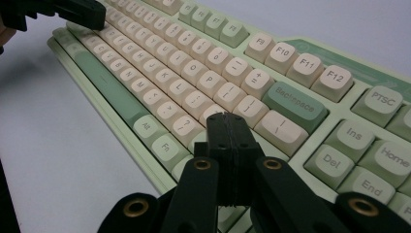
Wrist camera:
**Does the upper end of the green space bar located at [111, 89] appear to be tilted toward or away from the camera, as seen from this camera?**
away

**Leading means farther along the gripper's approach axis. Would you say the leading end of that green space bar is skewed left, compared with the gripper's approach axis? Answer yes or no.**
yes

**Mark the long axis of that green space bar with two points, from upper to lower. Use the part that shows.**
[79, 52] and [139, 120]

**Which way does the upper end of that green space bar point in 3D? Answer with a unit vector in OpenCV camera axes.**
x=-0.66, y=-0.56, z=0.50

